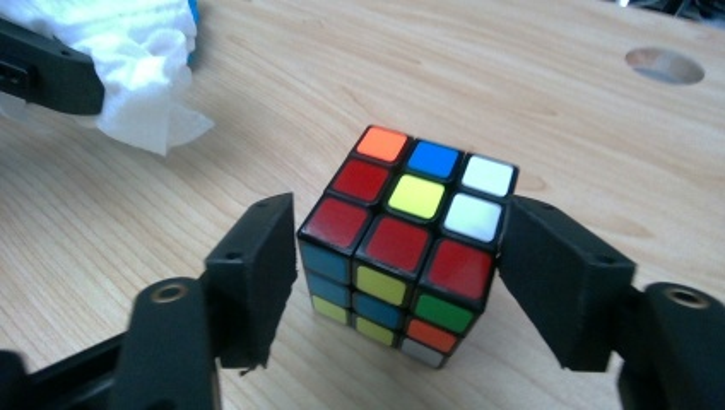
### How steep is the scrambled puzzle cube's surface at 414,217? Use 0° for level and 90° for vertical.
5°

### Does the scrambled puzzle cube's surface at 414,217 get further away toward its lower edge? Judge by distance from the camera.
nope

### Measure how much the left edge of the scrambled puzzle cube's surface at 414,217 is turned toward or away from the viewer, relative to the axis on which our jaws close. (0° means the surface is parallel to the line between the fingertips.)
away from the viewer by 2°

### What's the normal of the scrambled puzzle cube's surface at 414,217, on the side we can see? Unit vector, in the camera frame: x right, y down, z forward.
x=-0.03, y=-0.57, z=-0.82

